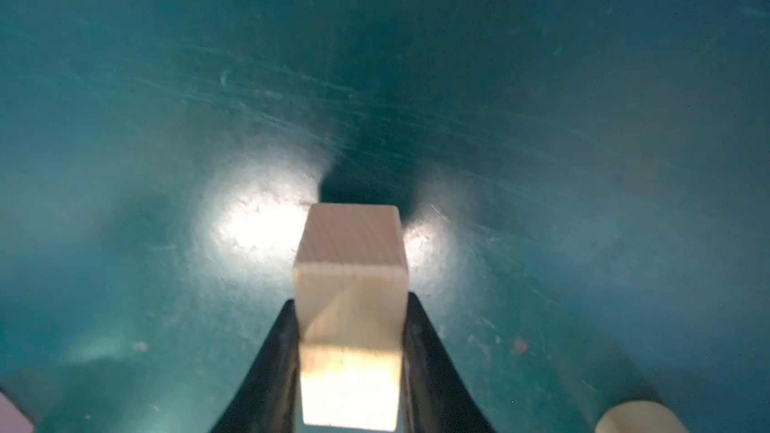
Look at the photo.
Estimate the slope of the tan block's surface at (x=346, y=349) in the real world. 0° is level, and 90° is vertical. 3°
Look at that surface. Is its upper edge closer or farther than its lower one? Closer
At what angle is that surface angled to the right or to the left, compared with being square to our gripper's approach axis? 3° to the left
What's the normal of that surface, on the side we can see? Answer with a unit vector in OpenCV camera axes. [0.09, 0.51, -0.85]
